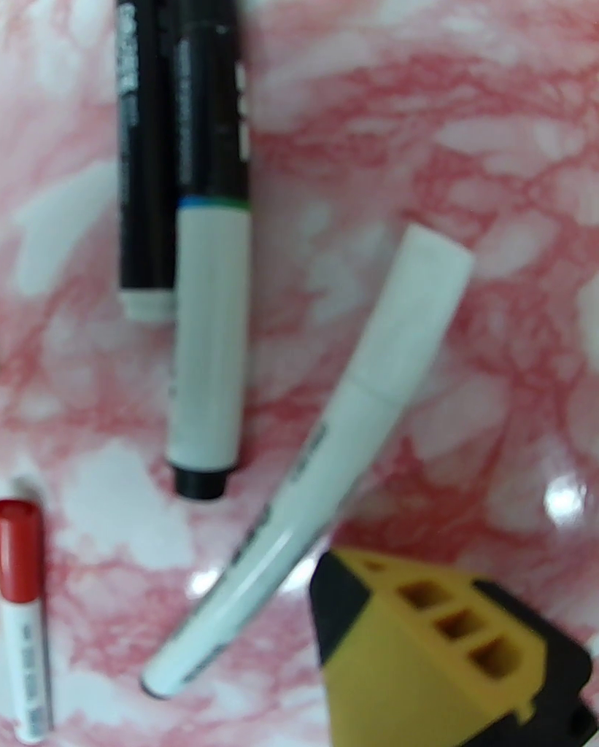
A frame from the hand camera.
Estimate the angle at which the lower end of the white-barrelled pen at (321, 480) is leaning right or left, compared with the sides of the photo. 33° left.
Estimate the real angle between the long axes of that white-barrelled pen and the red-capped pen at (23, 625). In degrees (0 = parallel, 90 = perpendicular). 21°.
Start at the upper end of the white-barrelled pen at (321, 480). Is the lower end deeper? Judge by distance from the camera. Yep.
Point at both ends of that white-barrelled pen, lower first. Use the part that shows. (150, 694) and (442, 235)
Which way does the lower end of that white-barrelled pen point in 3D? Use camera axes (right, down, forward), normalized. (-0.45, 0.87, 0.22)
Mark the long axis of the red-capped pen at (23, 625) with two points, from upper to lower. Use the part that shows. (16, 499) and (35, 744)
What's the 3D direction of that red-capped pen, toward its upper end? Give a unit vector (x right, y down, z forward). (0.11, -0.98, -0.18)
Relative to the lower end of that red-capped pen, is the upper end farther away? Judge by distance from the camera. Nope.
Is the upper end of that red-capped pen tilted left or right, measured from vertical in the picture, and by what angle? 4° left.
